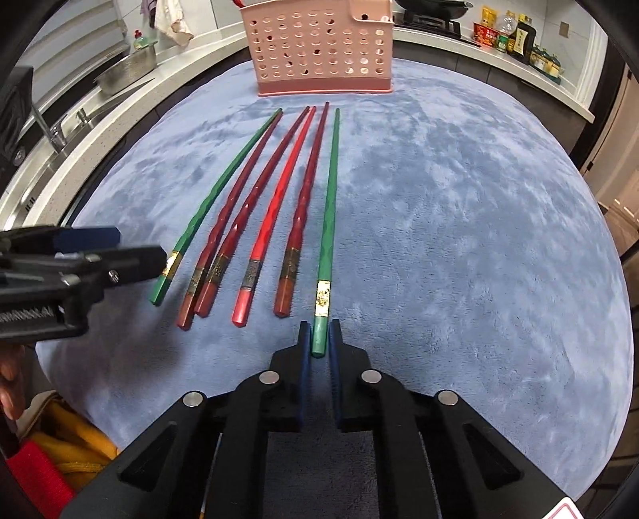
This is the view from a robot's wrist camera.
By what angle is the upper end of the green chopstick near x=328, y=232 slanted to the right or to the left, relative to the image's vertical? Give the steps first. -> Ends: upper x=337, y=108; lower x=317, y=357
Result: 5 degrees to the right
